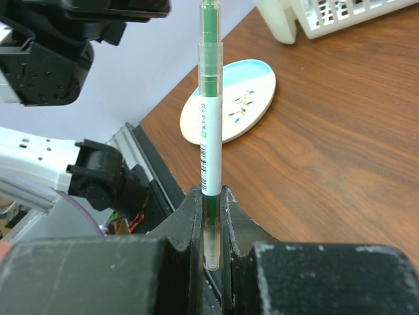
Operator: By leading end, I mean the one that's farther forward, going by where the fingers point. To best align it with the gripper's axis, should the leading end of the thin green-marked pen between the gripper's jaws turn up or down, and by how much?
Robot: turn it 64° down
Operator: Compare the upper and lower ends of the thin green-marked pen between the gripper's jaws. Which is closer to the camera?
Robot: the upper end
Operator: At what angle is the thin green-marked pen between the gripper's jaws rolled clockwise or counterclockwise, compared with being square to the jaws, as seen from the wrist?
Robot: 0°
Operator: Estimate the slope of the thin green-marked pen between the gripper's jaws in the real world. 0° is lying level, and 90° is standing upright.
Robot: 48°
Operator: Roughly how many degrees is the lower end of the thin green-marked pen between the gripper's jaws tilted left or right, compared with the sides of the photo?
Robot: 0°
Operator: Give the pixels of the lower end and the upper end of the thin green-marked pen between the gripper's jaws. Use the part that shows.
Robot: (212, 270) and (210, 0)
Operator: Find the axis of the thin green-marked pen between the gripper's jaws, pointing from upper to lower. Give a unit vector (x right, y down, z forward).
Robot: (0.01, 0.92, 0.40)
